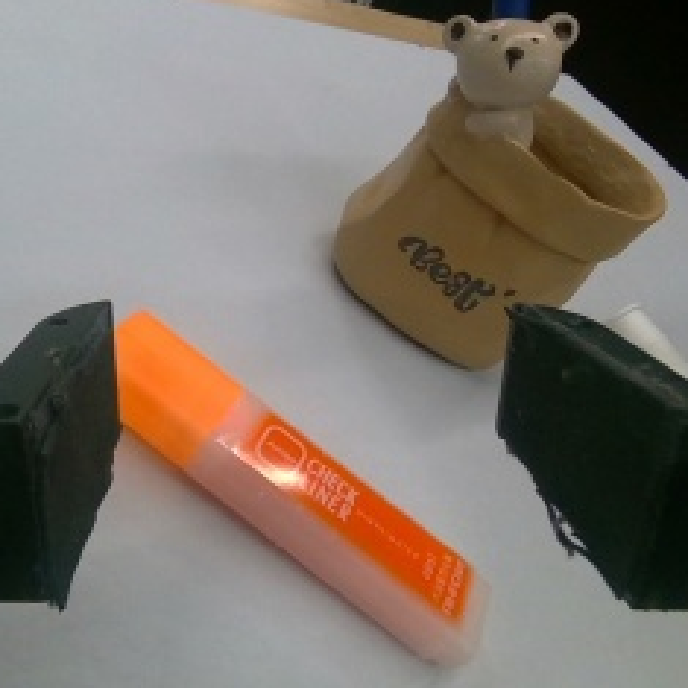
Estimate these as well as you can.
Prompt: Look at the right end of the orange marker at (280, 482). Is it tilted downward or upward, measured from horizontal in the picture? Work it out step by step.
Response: Ends: right (477, 643); left (106, 340)
Result: downward

